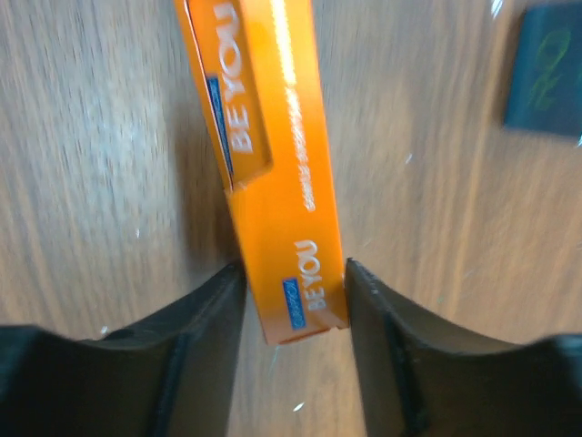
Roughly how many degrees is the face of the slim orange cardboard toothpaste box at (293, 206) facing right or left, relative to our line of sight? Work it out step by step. Normal (right, down, forward): x=0.13, y=0.38, z=-0.91
Result: 8 deg right
